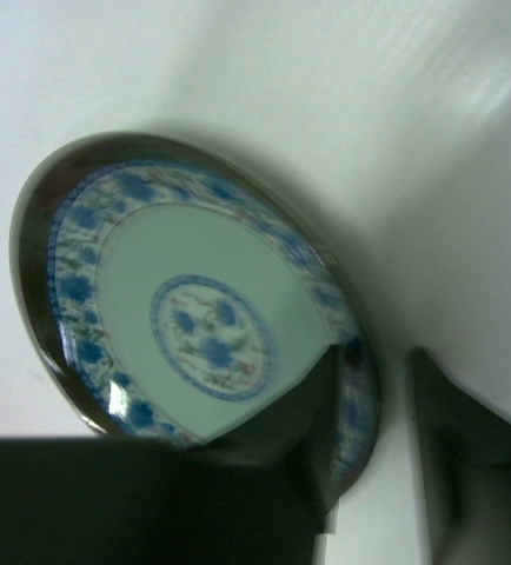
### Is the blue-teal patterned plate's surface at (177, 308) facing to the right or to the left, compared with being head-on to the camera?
left

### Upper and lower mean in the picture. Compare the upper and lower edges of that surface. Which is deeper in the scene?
lower

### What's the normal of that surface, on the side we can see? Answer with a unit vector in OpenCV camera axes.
x=-0.50, y=0.39, z=-0.77

